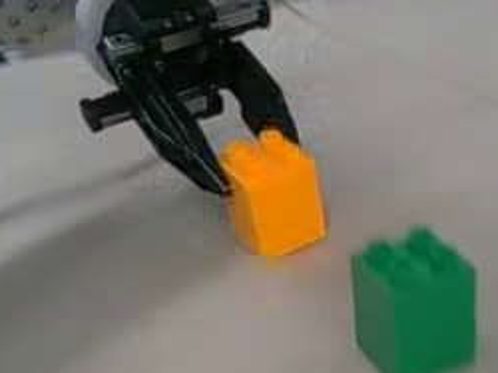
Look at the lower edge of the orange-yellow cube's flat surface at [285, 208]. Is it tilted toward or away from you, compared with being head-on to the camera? Away.
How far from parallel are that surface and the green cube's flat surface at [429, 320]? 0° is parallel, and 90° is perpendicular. 7 degrees.
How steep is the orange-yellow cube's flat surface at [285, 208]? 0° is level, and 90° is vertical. 83 degrees.
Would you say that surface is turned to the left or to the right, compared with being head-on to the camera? Right.
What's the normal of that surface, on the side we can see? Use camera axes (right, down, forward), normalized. (0.34, 0.43, -0.84)
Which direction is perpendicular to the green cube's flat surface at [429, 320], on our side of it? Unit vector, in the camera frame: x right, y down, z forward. (0.34, 0.32, -0.89)
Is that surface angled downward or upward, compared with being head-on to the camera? Down.
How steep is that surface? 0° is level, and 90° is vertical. 90 degrees.
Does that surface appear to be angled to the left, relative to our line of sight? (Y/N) N
